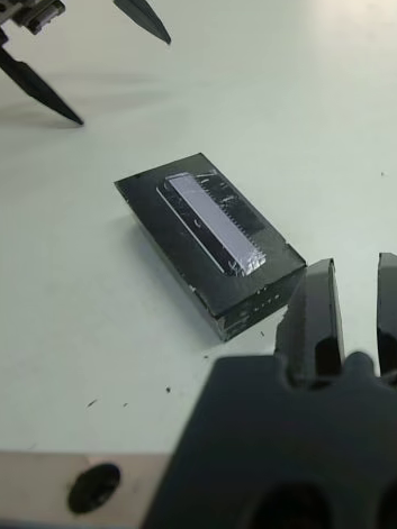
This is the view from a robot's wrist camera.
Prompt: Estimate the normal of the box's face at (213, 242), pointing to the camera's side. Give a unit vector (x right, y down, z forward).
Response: [-0.23, -0.62, -0.75]

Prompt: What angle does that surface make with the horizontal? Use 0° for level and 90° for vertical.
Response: 1 deg

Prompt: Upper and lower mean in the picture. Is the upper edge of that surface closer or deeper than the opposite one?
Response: Deeper

